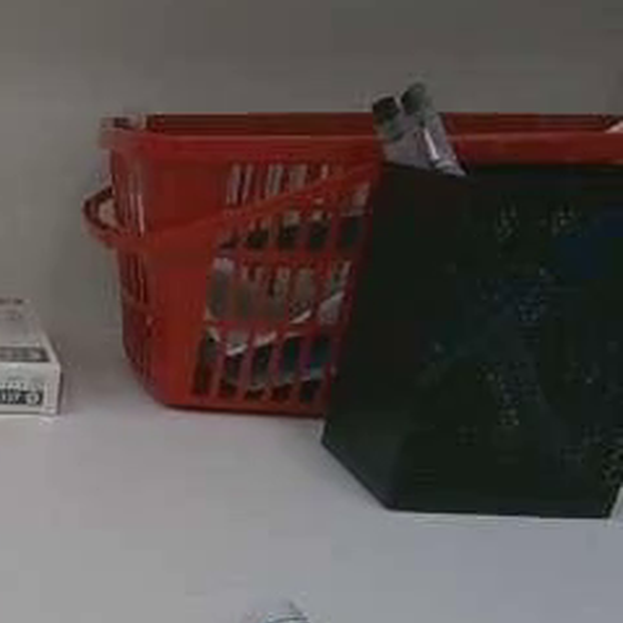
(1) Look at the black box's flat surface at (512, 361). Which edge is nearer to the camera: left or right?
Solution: left
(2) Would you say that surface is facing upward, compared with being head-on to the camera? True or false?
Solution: false
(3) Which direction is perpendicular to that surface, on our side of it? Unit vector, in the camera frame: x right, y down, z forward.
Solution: x=0.27, y=0.23, z=-0.93
